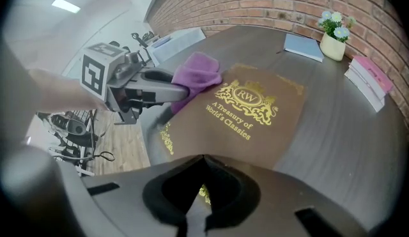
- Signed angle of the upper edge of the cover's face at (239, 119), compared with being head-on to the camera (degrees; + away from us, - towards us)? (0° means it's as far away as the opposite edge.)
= 27
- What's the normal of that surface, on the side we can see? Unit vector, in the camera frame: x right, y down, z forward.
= [-0.28, -0.46, -0.85]
